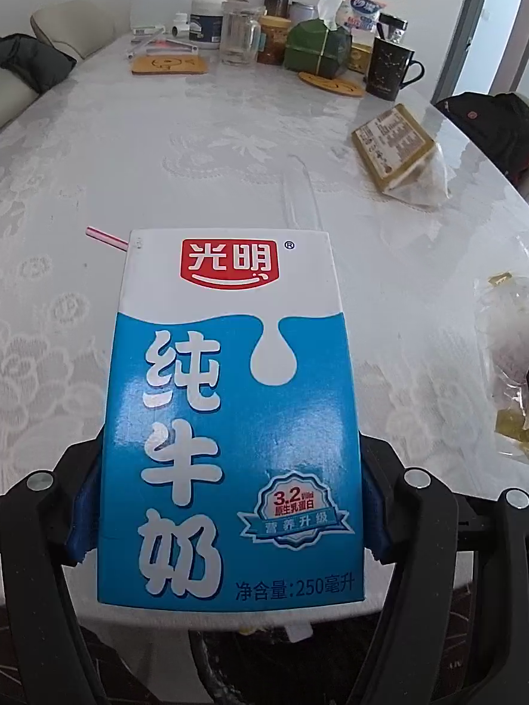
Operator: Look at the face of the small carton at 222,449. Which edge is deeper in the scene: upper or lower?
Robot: The upper edge.
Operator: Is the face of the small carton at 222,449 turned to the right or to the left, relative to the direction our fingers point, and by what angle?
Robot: To the left by 2°.
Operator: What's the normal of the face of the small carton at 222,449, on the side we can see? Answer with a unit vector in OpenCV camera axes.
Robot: [0.09, -0.40, -0.91]
